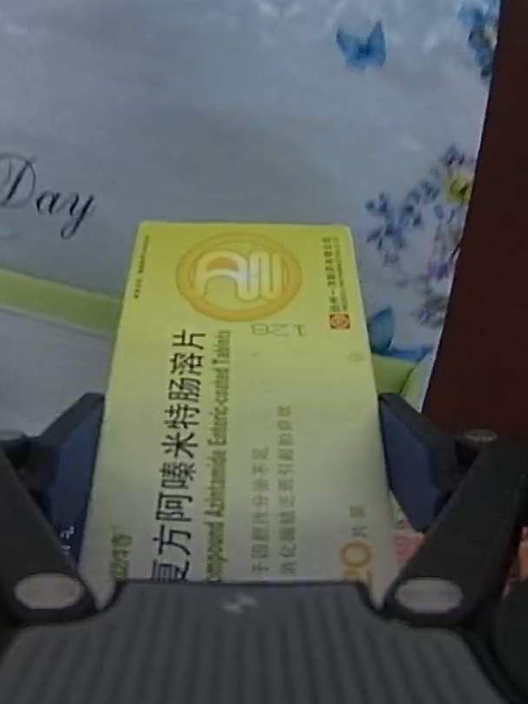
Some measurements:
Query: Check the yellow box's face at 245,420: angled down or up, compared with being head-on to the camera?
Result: Up.
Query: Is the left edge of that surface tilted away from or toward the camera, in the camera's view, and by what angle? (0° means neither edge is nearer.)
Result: 0 degrees.
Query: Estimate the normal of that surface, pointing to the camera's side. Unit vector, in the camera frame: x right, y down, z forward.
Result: (0.03, -0.62, -0.78)
